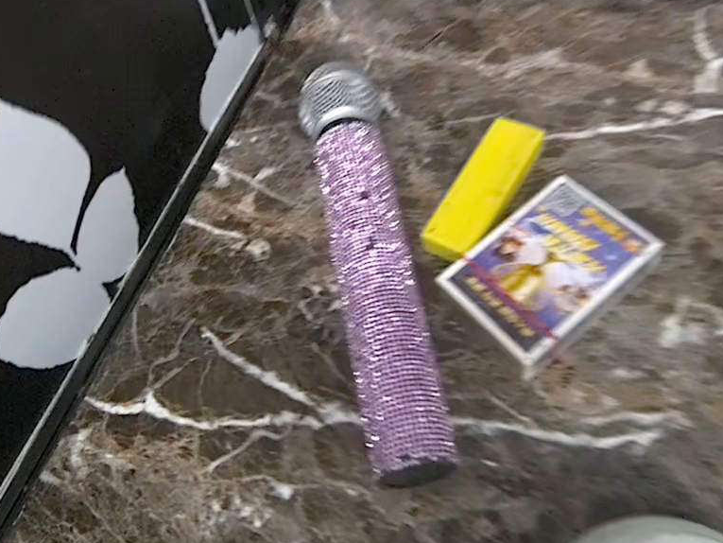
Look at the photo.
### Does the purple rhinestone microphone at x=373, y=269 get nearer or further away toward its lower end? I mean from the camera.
Nearer.

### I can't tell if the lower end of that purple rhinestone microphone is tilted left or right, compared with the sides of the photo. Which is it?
Right.

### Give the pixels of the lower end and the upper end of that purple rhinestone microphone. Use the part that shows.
x=417, y=483 and x=331, y=62

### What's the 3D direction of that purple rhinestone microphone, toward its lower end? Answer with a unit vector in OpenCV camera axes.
x=0.17, y=0.82, z=-0.54

